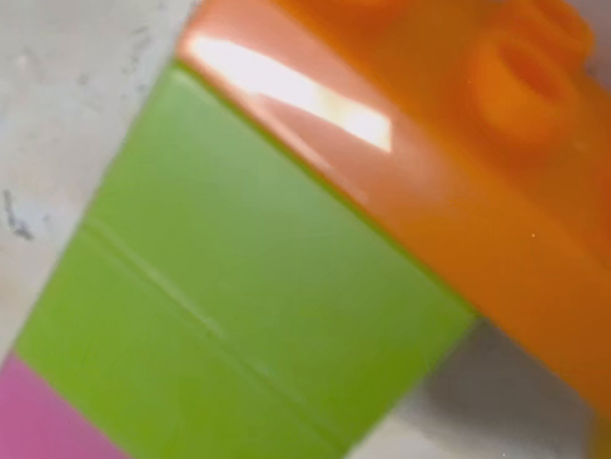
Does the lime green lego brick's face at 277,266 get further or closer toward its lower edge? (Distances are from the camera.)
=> further
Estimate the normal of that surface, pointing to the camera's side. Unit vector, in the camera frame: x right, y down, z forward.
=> [-0.35, 0.51, -0.78]
